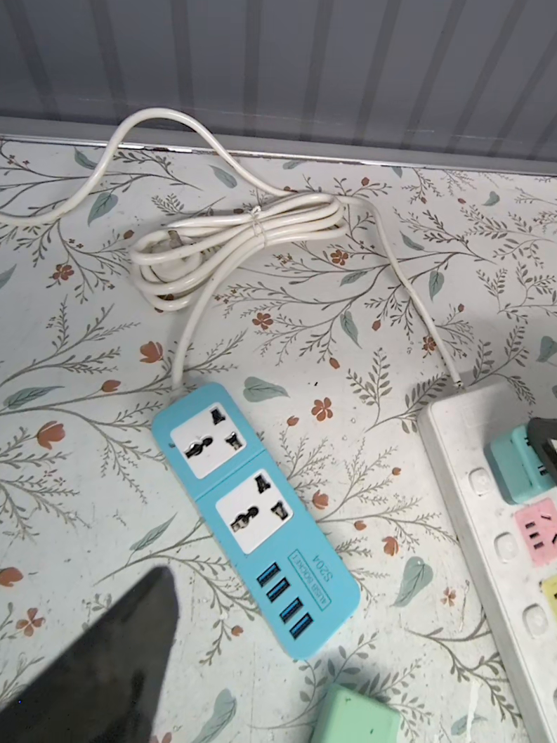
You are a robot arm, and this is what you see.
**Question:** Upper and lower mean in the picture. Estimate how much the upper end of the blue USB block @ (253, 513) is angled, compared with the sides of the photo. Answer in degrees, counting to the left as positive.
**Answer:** 29

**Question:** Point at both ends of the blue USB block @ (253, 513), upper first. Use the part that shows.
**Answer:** (186, 394) and (326, 642)

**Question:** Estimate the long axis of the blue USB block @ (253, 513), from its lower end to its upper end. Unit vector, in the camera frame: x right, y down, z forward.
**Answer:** [-0.53, -0.79, 0.30]

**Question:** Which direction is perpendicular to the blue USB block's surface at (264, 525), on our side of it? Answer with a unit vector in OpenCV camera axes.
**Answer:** [0.07, -0.39, -0.92]

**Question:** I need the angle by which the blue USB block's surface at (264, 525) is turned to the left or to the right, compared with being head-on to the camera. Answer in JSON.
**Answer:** {"direction": "right", "degrees": 3}

